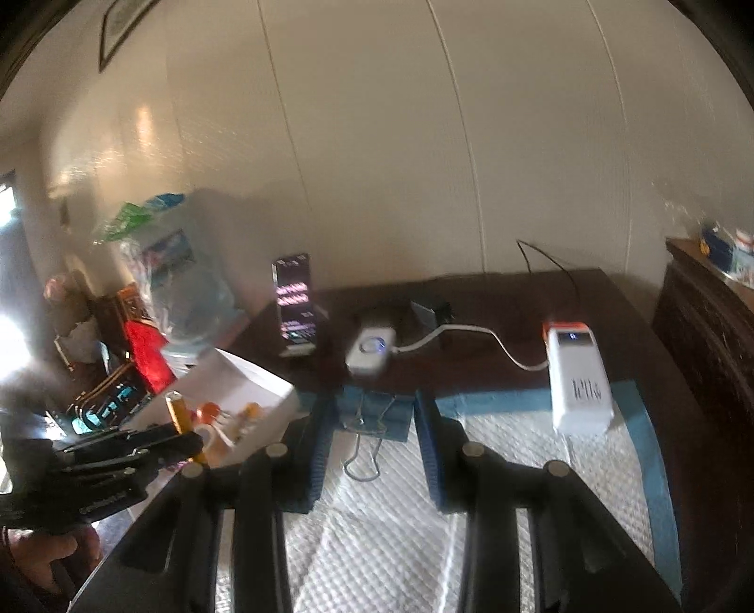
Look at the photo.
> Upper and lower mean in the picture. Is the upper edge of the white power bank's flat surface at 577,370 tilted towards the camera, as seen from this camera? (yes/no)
No.
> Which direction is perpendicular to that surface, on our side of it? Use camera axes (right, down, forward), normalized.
[-0.24, -0.86, -0.45]
